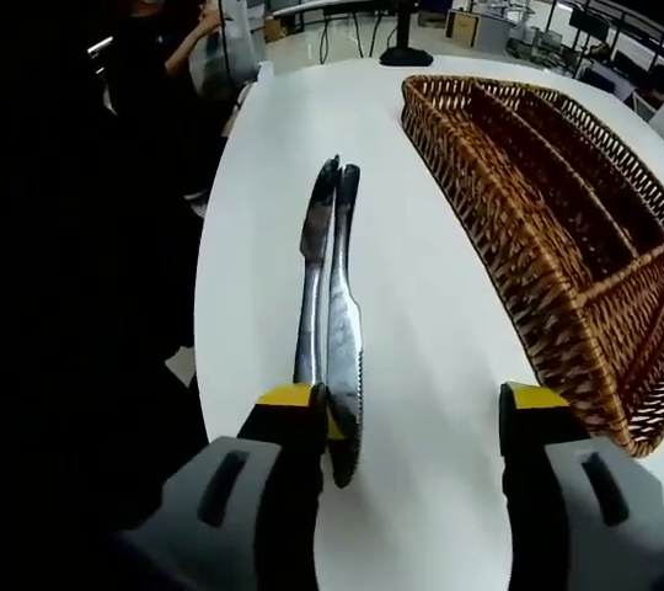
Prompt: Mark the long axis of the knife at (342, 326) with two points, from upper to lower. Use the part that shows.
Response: (346, 164) and (356, 486)

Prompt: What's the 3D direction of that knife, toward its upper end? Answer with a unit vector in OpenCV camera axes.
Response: (0.02, -0.91, 0.40)

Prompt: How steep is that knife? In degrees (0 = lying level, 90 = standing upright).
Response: 0 degrees

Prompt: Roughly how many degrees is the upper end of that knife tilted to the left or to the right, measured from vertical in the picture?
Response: left by 2 degrees

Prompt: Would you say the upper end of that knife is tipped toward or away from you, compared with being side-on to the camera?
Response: away

